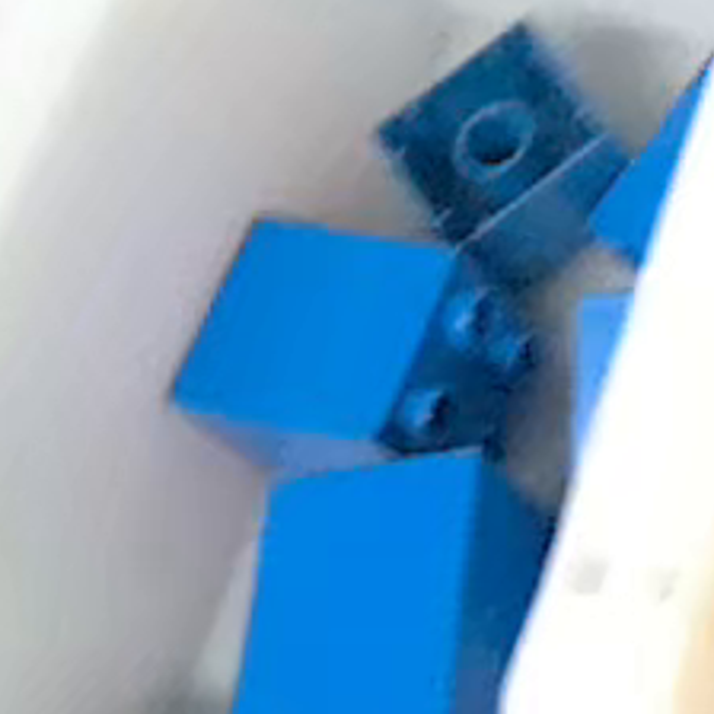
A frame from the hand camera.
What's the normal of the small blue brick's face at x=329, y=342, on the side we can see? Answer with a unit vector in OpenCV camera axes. x=-0.49, y=-0.42, z=-0.76
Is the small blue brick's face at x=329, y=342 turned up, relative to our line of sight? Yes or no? Yes
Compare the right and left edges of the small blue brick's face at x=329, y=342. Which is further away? The left edge
